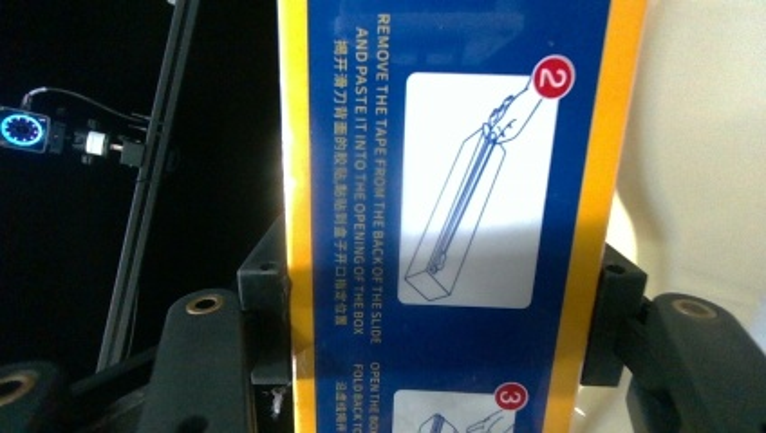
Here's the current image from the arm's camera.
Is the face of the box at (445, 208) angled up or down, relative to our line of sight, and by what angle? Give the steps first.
Normal (right, down, forward): [-0.04, 0.24, -0.97]
Result: Down by 13°.
